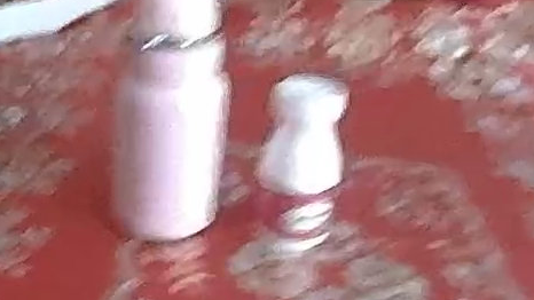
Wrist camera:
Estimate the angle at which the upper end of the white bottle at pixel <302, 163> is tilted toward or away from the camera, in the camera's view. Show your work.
Ends: upper <307, 75>; lower <295, 251>
Axis, lower to upper (right, down, forward): (0.06, -0.96, -0.29)
Result: 18° toward the camera
